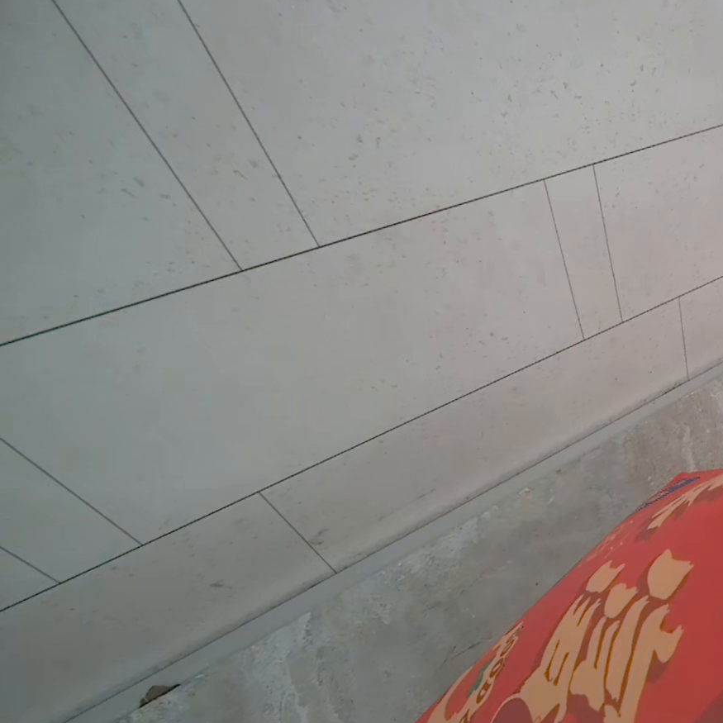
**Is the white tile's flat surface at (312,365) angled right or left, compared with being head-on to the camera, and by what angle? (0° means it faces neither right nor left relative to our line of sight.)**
10° right.

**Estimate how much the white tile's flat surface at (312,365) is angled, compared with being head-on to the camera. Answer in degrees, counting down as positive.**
26

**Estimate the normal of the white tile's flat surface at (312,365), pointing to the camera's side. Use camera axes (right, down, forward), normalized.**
[0.20, 0.42, -0.89]

